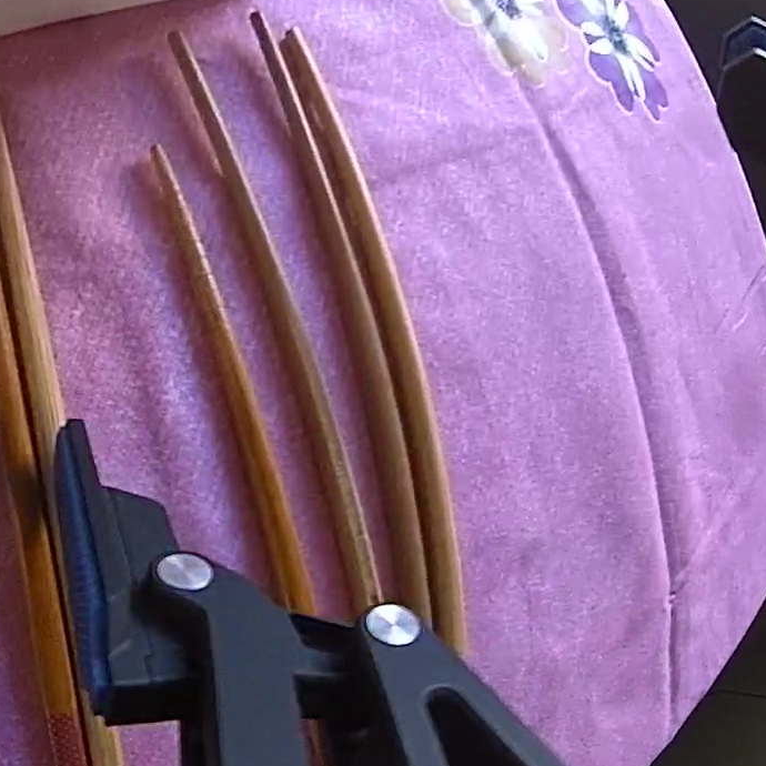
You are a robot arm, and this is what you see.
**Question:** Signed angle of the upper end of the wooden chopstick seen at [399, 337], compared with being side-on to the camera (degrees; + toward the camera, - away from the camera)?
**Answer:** 3

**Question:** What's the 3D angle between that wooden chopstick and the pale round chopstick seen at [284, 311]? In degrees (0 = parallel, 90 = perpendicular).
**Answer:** 4°.

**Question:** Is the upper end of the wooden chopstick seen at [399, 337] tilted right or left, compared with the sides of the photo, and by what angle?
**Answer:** Left by 15°.

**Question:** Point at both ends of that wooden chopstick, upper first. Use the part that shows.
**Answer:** [288, 32] and [453, 655]

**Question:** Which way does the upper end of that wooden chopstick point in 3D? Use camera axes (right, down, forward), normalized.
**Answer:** [-0.27, -0.96, -0.09]

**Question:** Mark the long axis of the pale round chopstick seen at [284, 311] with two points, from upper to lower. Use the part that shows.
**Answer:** [172, 34] and [363, 597]

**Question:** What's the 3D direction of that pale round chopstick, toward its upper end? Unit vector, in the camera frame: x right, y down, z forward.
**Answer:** [-0.31, -0.94, -0.13]

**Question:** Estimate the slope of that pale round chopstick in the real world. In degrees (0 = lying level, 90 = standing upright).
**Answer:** 1°.

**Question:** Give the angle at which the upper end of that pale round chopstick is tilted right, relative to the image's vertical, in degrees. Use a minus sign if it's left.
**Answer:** -19

